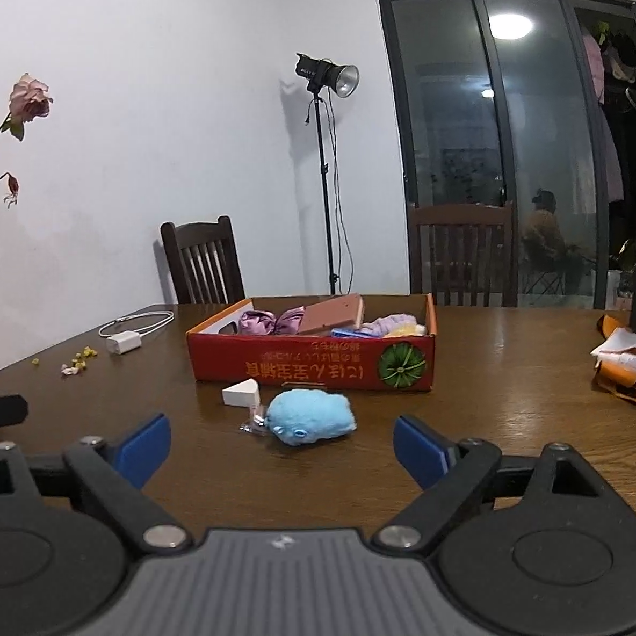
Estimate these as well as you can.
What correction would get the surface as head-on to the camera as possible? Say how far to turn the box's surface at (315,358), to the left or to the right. turn it 16° to the right
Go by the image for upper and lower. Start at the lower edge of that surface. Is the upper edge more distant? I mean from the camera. nope
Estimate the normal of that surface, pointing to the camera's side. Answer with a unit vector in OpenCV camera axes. (-0.25, 0.30, -0.92)
